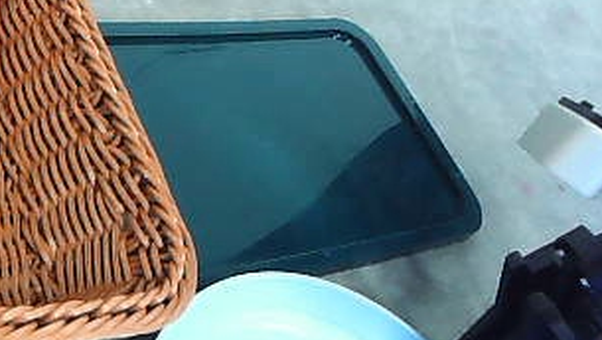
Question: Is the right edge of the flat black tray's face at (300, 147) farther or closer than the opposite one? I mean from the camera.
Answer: farther

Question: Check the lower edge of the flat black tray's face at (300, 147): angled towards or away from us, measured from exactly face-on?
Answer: towards

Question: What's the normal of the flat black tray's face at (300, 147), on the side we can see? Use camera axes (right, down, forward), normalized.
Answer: [0.56, -0.58, -0.59]

